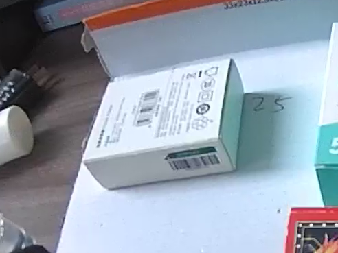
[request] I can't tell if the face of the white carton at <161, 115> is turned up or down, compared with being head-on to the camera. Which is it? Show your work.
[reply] Normal (right, down, forward): x=-0.38, y=-0.66, z=-0.65
Result: up
